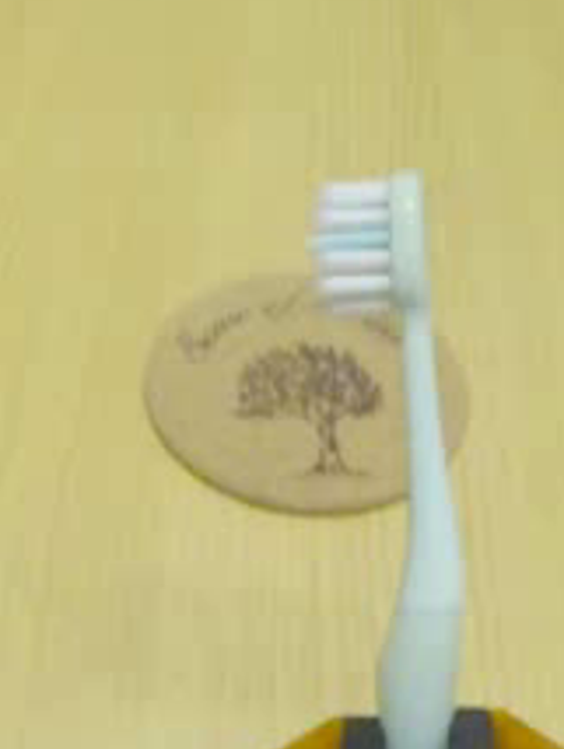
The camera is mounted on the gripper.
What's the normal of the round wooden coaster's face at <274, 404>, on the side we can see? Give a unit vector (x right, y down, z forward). (0.16, -0.69, -0.71)
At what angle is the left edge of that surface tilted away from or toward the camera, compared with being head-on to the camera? Toward by 12 degrees.
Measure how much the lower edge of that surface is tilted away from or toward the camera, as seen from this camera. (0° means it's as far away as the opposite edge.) Toward by 42 degrees.
